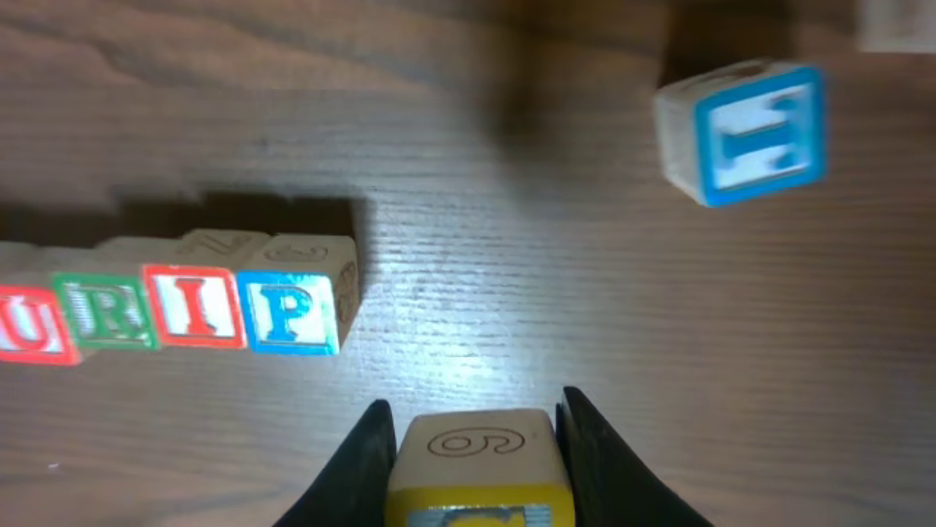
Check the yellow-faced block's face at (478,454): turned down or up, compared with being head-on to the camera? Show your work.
Normal (right, down, forward): x=-0.02, y=-0.98, z=-0.19
Result: Up.
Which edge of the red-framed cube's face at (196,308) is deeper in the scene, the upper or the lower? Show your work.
Normal (right, down, forward): x=-0.04, y=0.41, z=-0.91
Result: Lower.
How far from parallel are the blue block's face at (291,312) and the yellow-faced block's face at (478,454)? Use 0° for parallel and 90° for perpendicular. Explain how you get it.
Normal (right, down, forward): x=-0.04, y=0.39, z=-0.92
Other normal: x=-0.02, y=-0.98, z=-0.19
Result: 78 degrees.
